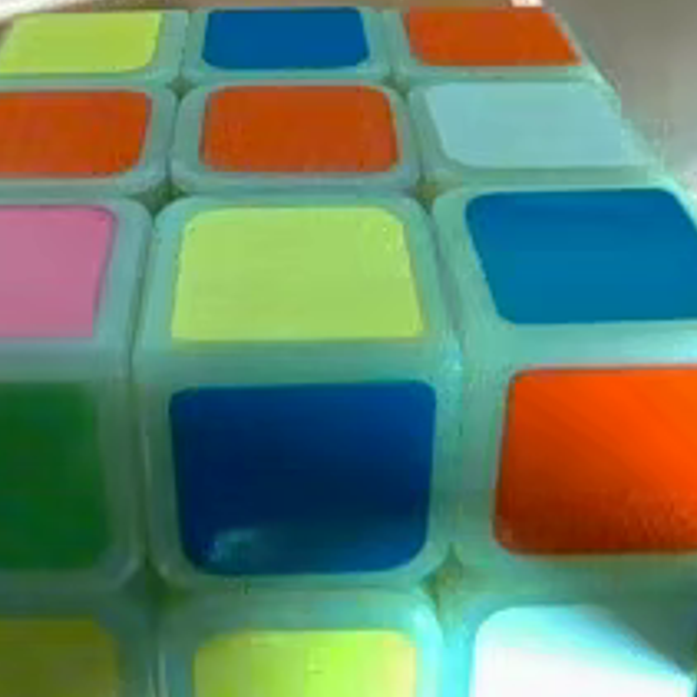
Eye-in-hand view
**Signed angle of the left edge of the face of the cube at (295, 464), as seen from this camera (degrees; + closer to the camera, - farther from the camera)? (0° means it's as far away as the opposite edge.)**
2

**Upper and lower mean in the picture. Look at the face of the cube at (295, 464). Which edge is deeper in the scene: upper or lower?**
lower

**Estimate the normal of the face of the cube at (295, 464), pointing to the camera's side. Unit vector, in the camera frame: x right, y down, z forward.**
[0.06, 0.60, -0.80]

